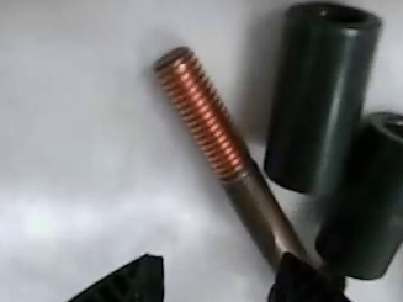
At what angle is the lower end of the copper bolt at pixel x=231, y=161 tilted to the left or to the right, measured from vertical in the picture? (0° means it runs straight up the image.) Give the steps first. Ends: lower x=293, y=270; upper x=170, y=51
Result: 29° to the right
